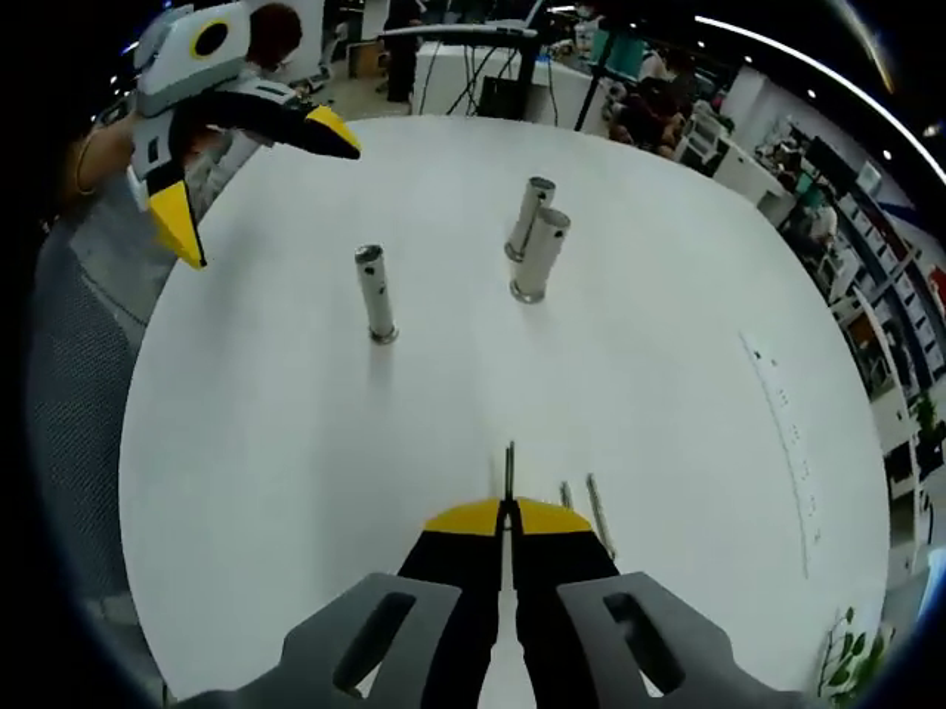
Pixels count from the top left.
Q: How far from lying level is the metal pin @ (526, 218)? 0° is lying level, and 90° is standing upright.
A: 86 degrees
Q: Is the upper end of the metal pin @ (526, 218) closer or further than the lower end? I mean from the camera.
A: closer
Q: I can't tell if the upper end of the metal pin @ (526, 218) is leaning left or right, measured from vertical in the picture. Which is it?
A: right
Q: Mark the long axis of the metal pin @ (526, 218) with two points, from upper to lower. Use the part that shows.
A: (543, 178) and (510, 259)
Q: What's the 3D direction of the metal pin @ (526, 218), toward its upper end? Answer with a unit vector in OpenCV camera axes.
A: [0.18, -0.49, -0.86]
